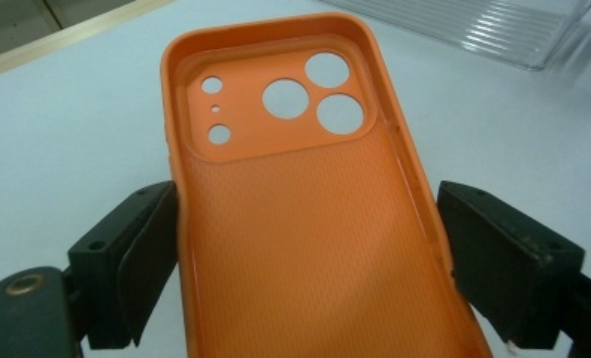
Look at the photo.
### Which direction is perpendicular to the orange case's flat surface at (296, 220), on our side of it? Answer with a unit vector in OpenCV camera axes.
(0.05, -0.33, -0.94)

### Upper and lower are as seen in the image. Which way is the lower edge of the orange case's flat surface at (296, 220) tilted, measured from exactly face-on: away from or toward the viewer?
toward the viewer

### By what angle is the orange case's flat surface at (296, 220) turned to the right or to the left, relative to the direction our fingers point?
0 degrees

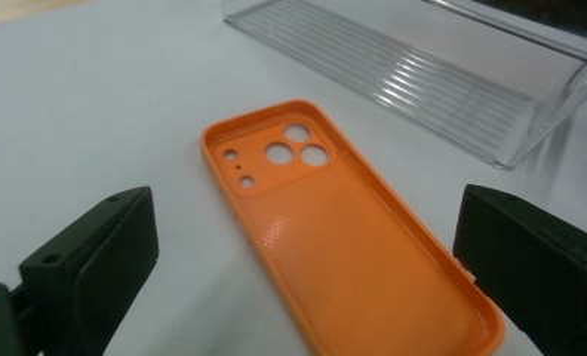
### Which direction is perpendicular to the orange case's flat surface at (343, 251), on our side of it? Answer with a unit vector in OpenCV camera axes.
(0.13, -0.60, -0.79)

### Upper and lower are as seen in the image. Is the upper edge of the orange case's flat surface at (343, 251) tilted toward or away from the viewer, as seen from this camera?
away from the viewer

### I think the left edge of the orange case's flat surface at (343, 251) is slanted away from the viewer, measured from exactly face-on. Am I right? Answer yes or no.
no

